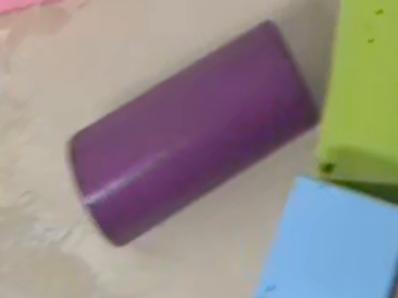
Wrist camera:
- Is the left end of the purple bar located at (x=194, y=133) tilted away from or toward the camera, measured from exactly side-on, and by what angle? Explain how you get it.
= Ends: left (x=82, y=200); right (x=298, y=70)
Axis, right to left (right, down, forward): [-0.88, 0.47, 0.10]
Result: 6° away from the camera
